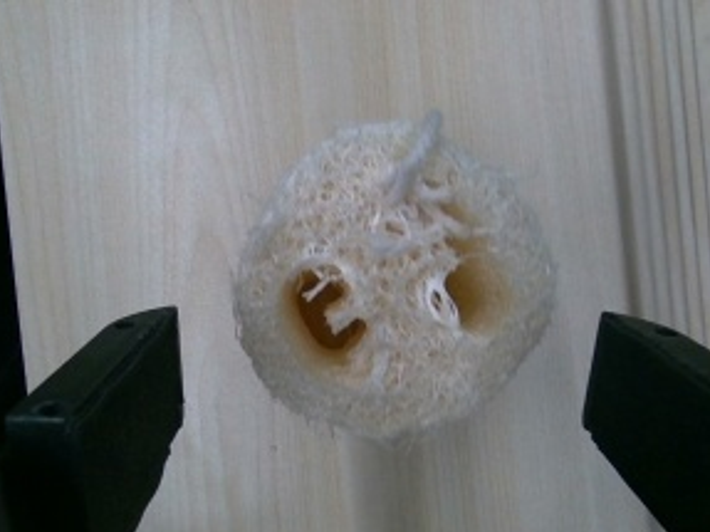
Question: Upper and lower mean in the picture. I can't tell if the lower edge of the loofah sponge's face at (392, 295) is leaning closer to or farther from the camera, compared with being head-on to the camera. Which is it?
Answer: Farther from the camera

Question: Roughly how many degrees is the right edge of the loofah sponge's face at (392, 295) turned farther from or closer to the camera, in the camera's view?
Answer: Farther from the camera by 5°

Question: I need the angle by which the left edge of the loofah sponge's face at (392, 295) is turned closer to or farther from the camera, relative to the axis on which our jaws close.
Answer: Farther from the camera by 2°

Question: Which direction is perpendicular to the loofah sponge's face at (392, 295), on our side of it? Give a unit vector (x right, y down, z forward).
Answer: x=0.01, y=0.12, z=-0.99

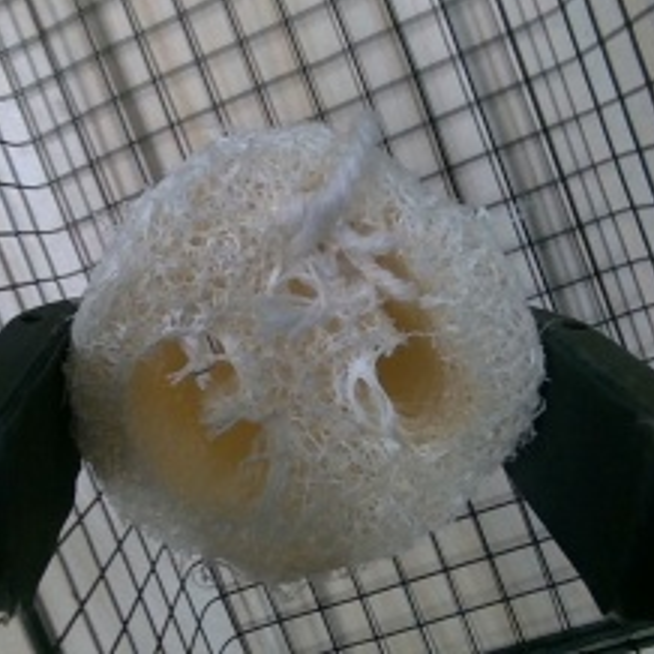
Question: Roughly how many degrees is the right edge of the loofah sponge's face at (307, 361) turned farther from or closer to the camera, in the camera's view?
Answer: Farther from the camera by 3°

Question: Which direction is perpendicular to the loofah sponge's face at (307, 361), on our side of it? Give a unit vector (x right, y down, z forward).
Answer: x=0.08, y=0.33, z=-0.94

